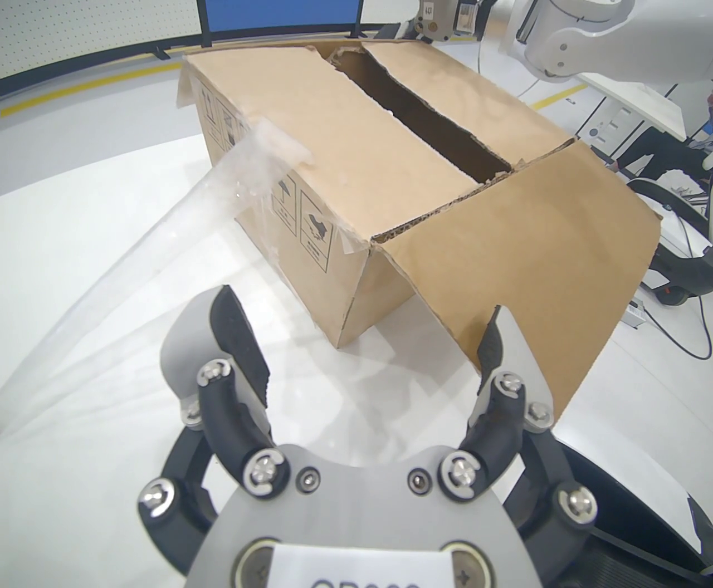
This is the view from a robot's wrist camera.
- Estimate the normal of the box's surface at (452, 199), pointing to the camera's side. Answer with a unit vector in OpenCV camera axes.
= [0.22, -0.50, -0.84]
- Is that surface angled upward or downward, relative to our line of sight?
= Up
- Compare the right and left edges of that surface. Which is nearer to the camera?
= Left
